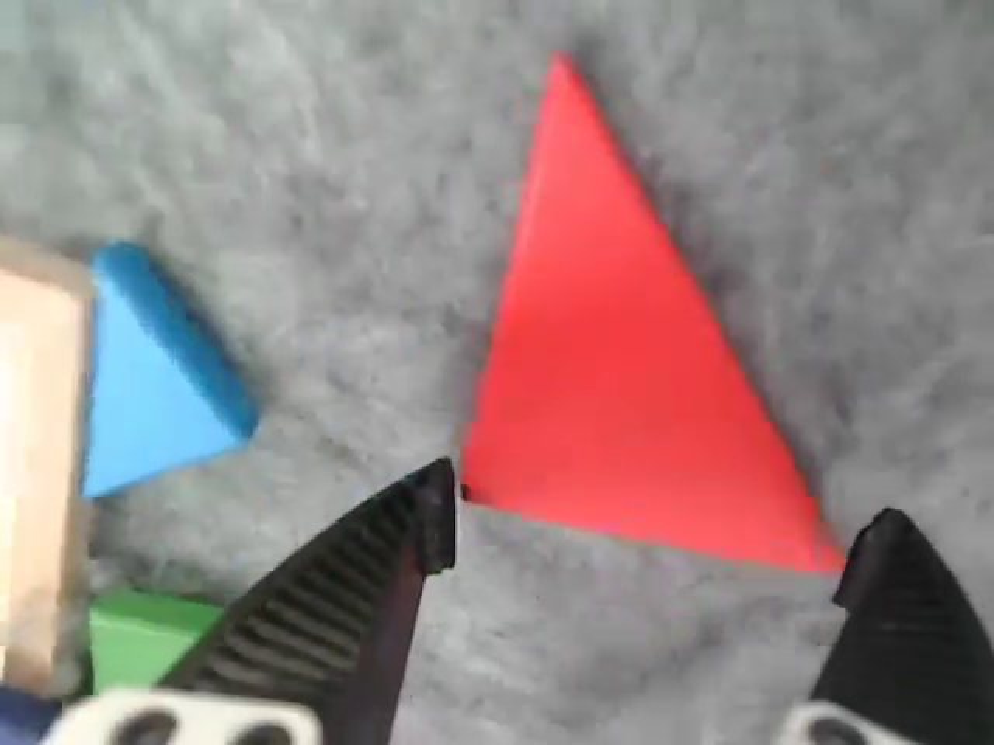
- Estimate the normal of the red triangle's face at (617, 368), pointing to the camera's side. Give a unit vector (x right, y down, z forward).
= [-0.07, 0.46, -0.89]
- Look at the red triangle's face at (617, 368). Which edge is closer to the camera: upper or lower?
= upper
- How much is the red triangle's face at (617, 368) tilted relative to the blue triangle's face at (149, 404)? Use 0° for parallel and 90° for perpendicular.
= 2 degrees
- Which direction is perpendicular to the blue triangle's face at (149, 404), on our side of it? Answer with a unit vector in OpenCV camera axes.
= [-0.09, 0.49, -0.87]
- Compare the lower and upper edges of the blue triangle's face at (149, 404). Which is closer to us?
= upper
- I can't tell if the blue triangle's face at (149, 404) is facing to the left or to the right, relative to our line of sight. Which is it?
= left
